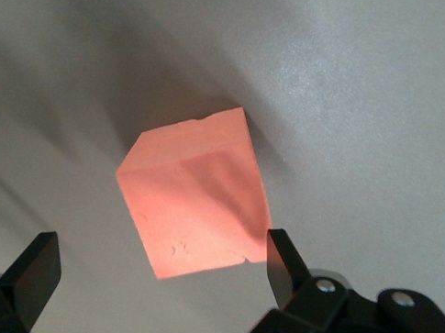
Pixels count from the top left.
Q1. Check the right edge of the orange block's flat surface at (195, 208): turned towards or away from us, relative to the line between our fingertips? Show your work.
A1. Normal (right, down, forward): x=-0.04, y=0.35, z=-0.93
Line between the fingertips: x=0.99, y=-0.02, z=0.10
Result: towards us

